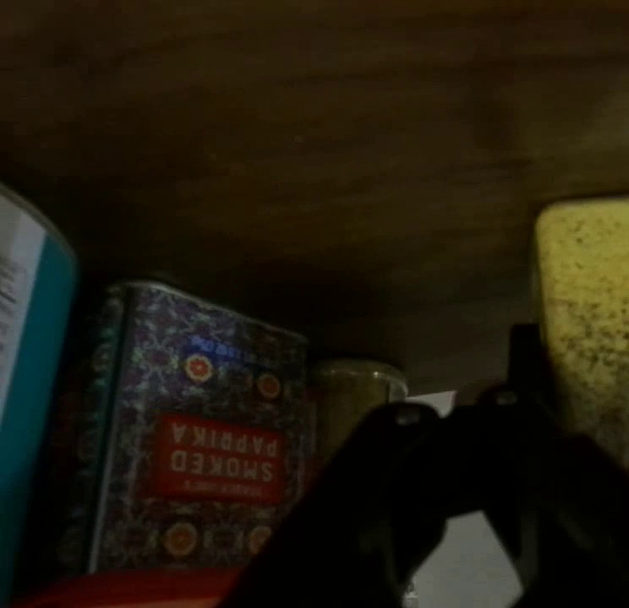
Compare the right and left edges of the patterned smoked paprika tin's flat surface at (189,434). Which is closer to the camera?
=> The left edge
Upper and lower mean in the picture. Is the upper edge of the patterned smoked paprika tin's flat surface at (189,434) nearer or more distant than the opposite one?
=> More distant
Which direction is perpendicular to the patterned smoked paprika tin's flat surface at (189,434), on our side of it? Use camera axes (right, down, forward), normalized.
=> (0.69, -0.33, -0.64)
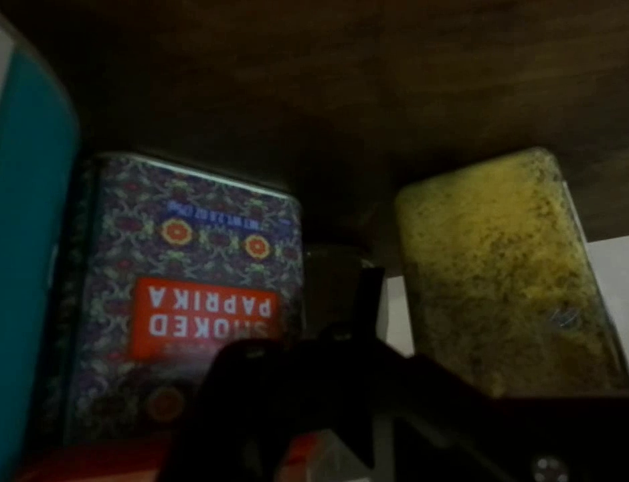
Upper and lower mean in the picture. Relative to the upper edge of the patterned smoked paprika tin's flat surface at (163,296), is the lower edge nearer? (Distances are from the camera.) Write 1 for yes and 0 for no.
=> 1
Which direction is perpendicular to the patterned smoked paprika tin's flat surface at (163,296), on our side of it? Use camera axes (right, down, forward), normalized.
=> (0.53, -0.33, -0.78)
